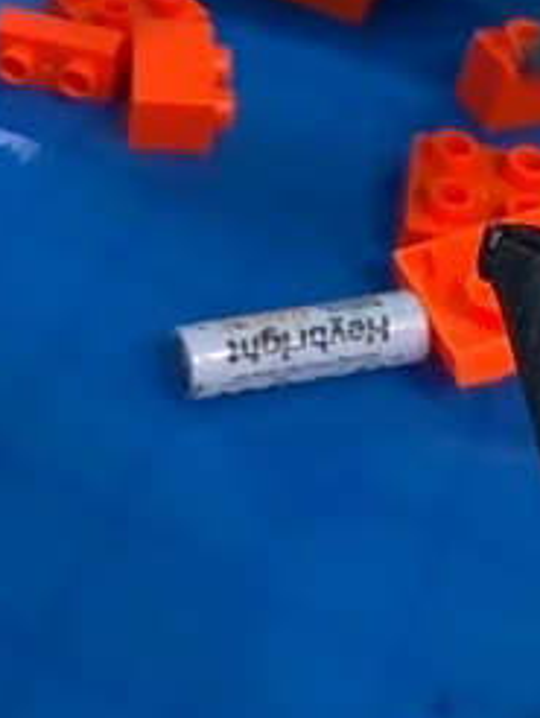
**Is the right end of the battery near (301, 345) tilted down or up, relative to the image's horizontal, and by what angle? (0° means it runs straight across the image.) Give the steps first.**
Ends: right (428, 321); left (180, 367)
Result: 10 deg up

